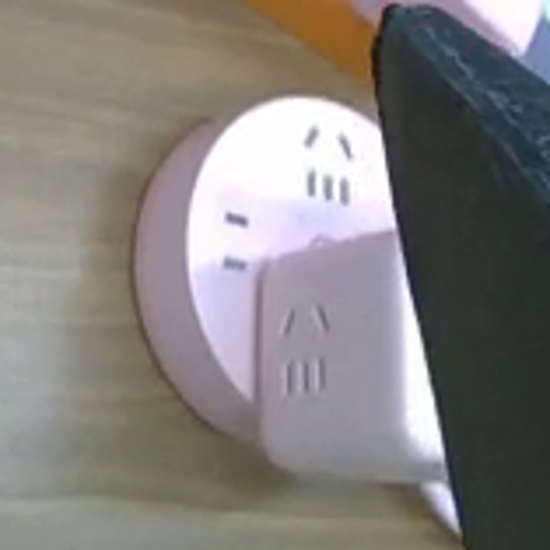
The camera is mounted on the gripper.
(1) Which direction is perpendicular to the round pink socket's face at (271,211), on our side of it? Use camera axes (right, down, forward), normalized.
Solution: [0.61, -0.12, -0.78]
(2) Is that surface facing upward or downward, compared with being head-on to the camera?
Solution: up
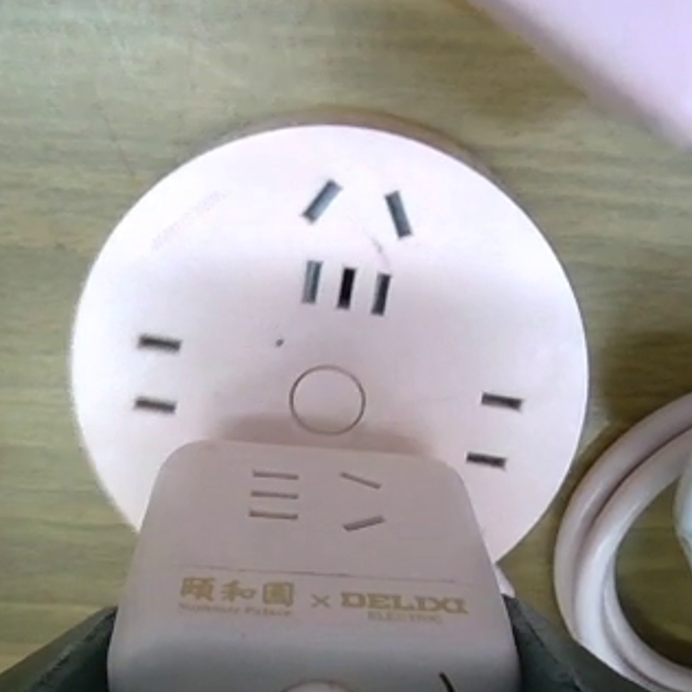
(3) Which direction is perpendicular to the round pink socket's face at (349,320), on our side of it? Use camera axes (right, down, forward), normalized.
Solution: [-0.03, 0.29, -0.96]
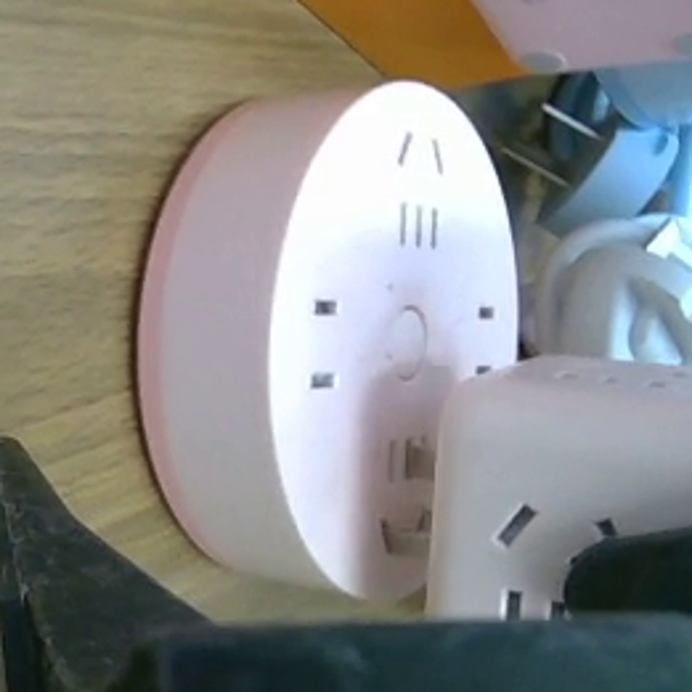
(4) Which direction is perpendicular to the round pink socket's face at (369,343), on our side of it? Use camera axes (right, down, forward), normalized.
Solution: [0.87, 0.04, -0.50]
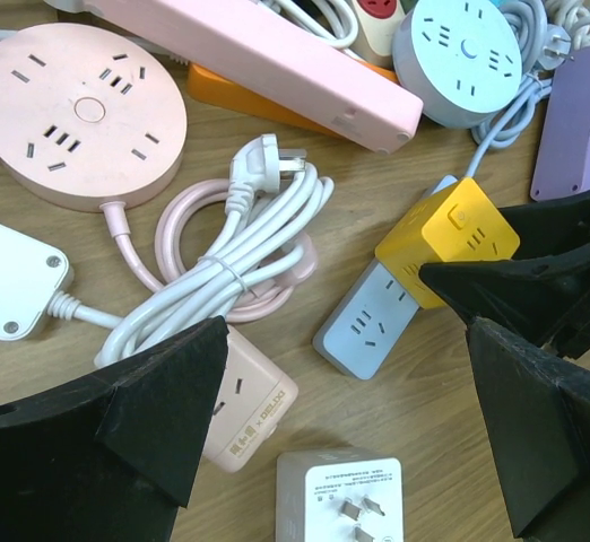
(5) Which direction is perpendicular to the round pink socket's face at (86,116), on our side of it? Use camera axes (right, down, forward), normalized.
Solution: [0.31, -0.16, -0.94]
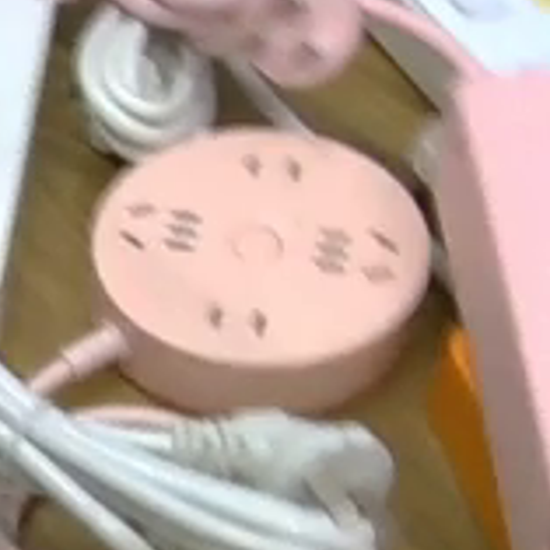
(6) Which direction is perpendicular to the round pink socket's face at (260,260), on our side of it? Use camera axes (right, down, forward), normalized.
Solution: [0.10, -0.65, -0.75]
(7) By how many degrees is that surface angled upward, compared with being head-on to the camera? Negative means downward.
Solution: 41
